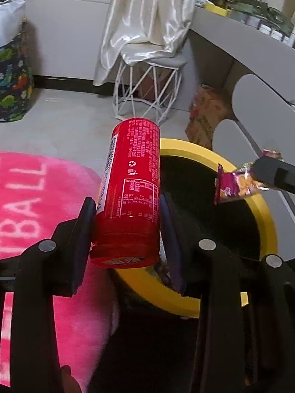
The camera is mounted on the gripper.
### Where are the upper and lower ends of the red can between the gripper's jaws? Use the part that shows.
x=136, y=117 and x=121, y=270

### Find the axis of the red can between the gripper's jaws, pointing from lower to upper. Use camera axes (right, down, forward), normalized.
(0.04, -0.87, 0.50)

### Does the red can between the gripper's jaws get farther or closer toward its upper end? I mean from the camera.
farther

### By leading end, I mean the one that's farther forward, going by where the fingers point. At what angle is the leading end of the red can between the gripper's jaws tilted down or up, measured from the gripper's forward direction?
up by 33°

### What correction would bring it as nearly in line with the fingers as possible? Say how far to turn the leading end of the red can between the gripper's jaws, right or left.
turn it left by 7°

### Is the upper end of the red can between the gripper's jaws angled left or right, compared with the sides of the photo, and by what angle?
right by 6°

